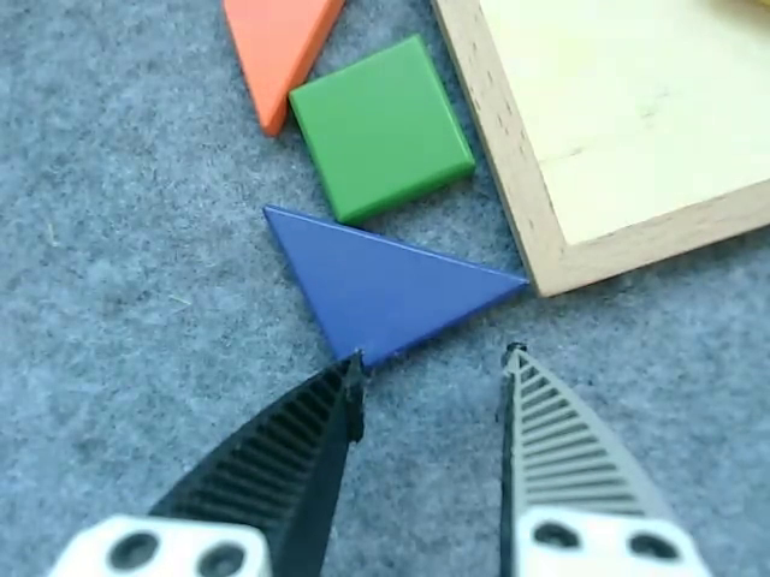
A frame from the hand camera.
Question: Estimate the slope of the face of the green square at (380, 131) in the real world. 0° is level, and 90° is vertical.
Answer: 2 degrees.

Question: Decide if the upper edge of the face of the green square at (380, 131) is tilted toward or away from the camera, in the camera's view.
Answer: Away.

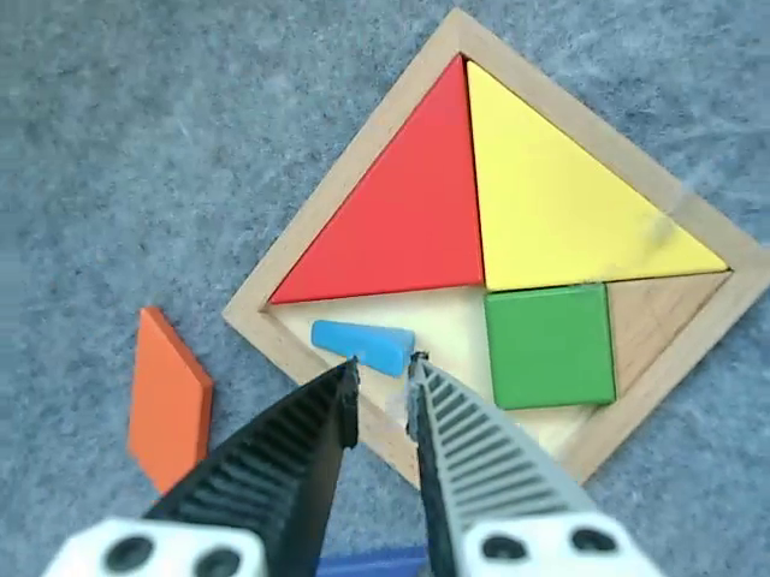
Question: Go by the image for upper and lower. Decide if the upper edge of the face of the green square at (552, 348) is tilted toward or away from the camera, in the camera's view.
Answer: Toward.

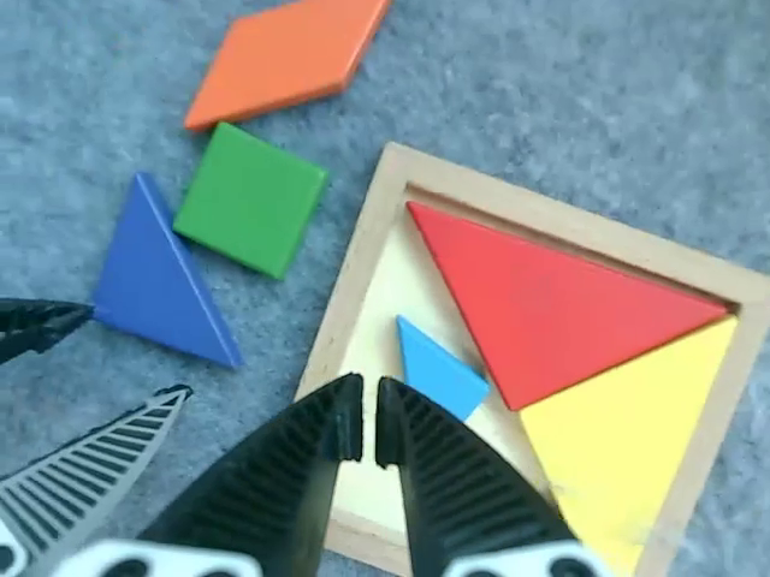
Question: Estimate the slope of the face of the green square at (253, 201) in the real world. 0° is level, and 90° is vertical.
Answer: 2 degrees.

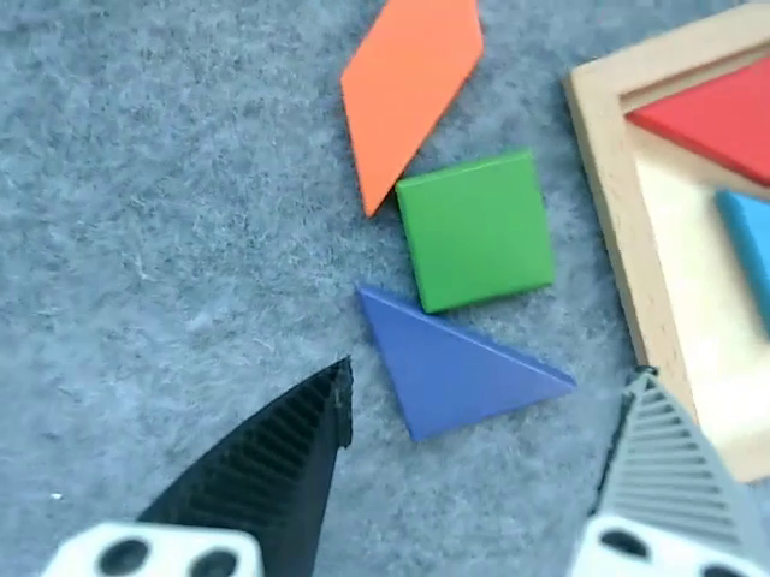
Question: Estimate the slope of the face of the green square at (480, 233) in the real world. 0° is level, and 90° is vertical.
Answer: 2 degrees.

